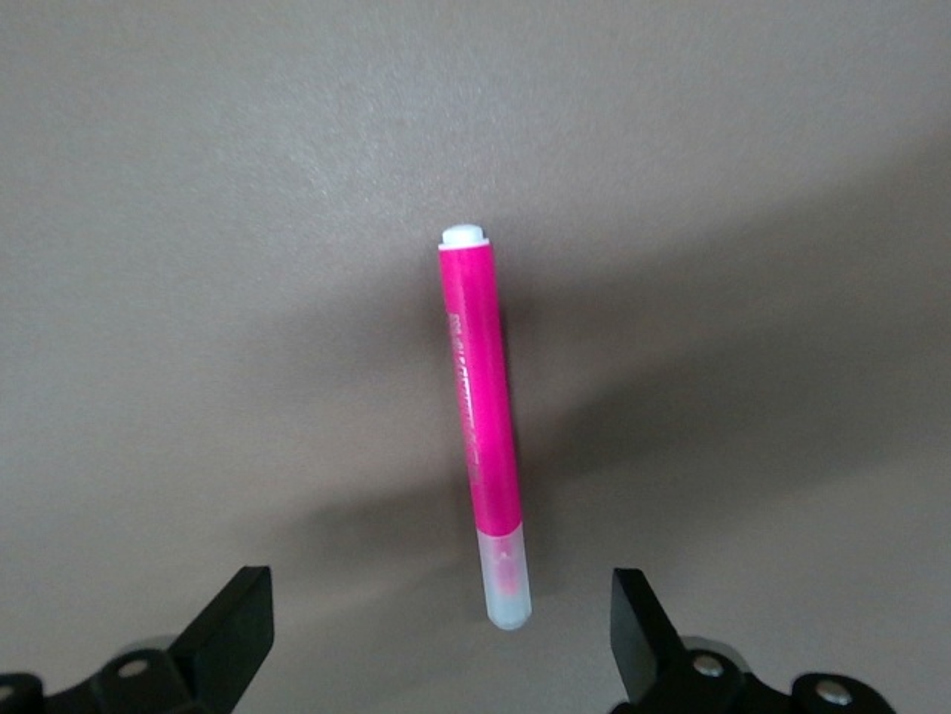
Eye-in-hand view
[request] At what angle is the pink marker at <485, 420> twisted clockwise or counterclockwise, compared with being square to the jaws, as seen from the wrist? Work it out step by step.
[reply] Ends: lower <514, 628>; upper <458, 225>
Axis, upper to lower (right, down, forward): [0.13, 0.96, 0.25]
Fingers: [0.01, -0.08, 1.00]
Result: 7° counterclockwise.
